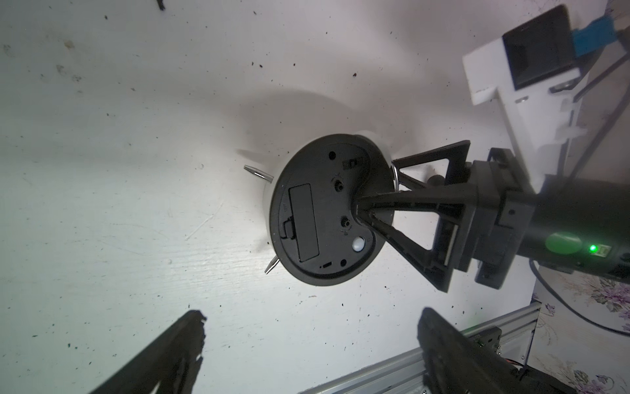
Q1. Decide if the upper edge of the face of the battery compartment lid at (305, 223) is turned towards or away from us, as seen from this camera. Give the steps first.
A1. Normal (right, down, forward): (0.44, 0.19, -0.88)
Result: Towards.

